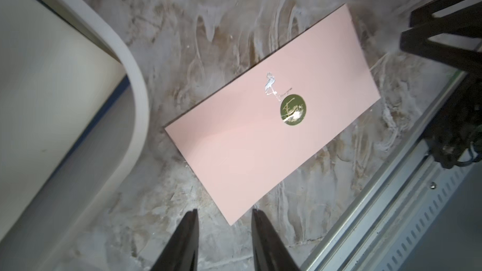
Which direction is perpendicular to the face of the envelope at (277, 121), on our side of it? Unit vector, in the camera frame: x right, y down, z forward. (0.34, 0.17, -0.92)
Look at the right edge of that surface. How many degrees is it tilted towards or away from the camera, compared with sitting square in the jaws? 15 deg away from the camera
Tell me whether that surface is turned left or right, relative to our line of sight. Right
